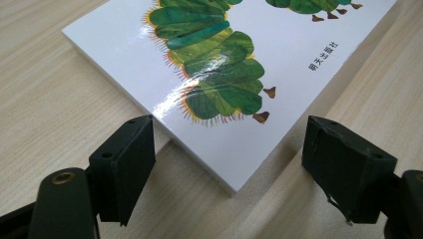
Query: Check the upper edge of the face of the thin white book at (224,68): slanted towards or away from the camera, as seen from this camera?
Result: away from the camera
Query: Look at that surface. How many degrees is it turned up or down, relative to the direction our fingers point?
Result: 42° up
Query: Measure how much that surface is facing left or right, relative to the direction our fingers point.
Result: 1° right
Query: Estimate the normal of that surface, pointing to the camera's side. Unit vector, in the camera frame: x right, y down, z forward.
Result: [0.02, -0.41, -0.91]
